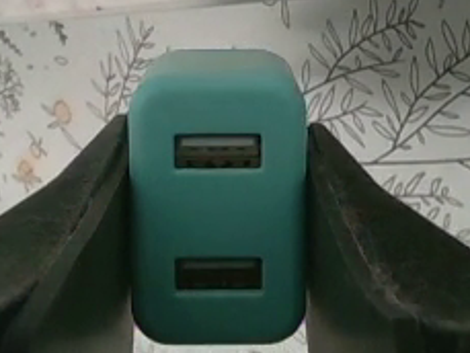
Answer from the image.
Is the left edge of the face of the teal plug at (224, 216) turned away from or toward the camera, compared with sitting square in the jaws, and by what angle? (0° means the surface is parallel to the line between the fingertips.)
3° toward the camera
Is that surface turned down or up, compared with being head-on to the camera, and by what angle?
21° down
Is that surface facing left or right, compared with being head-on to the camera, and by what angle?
3° right
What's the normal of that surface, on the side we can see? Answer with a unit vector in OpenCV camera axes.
[0.06, 0.31, -0.95]
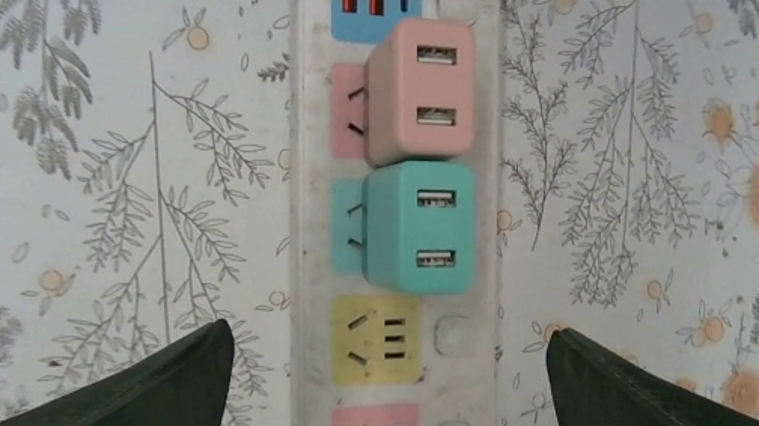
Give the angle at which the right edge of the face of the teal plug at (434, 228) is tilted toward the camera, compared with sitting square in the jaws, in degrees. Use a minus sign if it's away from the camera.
-15
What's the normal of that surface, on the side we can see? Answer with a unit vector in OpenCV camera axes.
[0.23, -0.02, -0.97]
